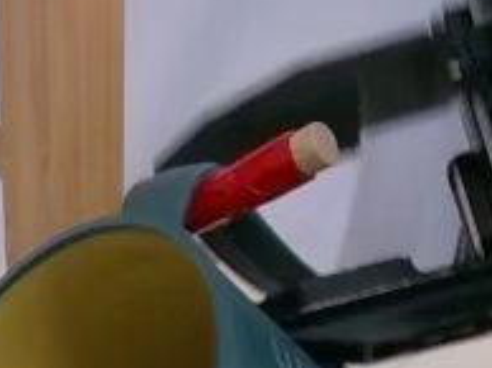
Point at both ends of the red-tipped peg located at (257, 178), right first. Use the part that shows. (332, 136) and (185, 220)
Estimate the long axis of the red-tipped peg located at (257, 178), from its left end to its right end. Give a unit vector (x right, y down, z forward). x=0.65, y=-0.35, z=-0.68
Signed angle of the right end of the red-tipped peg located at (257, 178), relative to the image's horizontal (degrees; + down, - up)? -30
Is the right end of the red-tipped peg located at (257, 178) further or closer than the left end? closer
